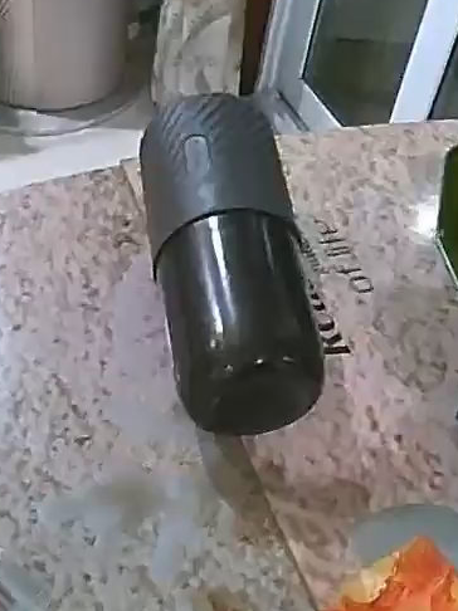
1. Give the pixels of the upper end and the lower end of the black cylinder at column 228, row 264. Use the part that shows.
column 209, row 94 and column 251, row 434
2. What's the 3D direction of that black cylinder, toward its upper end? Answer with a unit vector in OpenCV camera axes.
[-0.11, -0.85, 0.52]
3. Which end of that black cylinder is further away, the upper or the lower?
the upper end
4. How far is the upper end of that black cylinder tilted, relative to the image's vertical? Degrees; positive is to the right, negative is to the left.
-7
